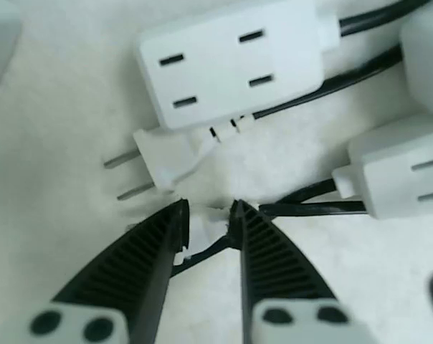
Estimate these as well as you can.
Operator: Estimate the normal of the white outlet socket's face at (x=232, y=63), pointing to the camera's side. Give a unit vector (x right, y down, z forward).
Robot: [0.01, 0.52, -0.86]
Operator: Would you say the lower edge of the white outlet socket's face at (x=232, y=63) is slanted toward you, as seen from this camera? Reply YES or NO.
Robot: NO
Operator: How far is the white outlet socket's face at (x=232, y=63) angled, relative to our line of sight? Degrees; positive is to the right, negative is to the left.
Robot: 4
